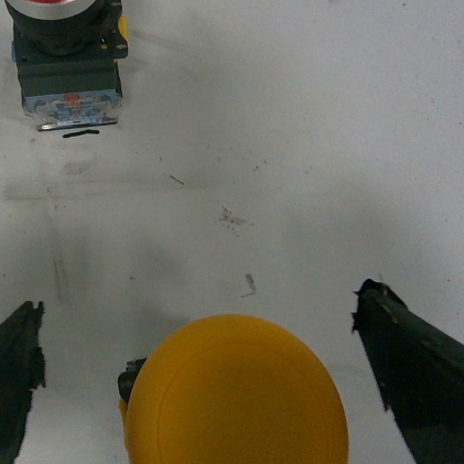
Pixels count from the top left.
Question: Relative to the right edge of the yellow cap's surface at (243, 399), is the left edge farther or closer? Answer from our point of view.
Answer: closer

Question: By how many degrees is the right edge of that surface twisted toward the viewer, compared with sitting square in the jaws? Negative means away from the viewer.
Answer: 0

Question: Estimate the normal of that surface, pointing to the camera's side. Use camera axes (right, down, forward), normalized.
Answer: x=0.19, y=-0.30, z=-0.93

